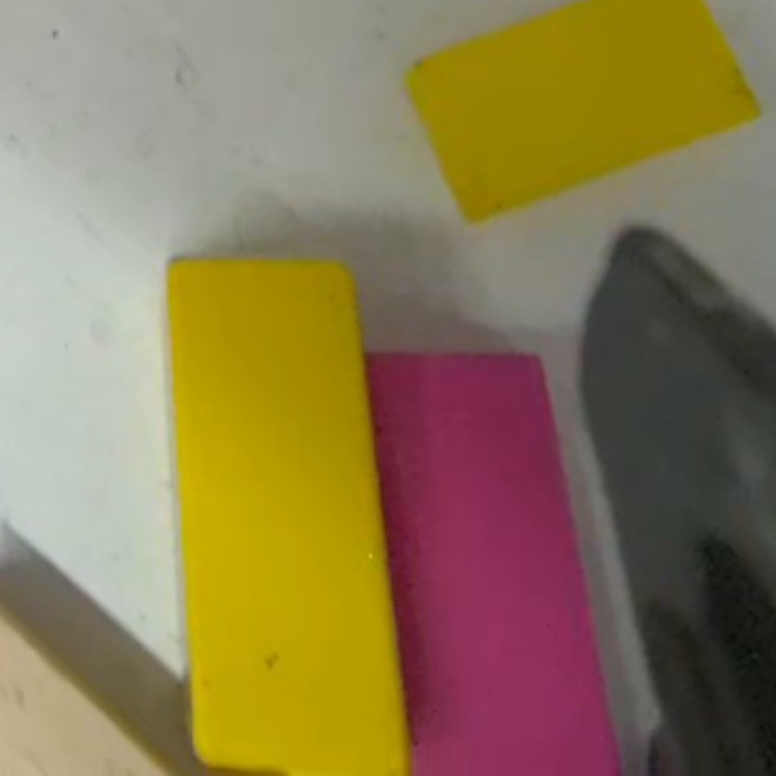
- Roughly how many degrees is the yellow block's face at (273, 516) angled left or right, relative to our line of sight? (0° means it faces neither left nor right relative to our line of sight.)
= 5 degrees right.
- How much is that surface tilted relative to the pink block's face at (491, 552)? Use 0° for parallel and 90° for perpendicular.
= 2 degrees.
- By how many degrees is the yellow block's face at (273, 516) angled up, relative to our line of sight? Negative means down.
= 0
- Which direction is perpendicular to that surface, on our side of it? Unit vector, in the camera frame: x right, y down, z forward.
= (0.15, -0.07, -0.99)
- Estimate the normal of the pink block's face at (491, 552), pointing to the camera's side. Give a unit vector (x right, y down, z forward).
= (0.17, -0.08, -0.98)
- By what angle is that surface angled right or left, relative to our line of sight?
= 13 degrees right.
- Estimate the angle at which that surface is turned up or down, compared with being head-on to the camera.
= 1 degree up.
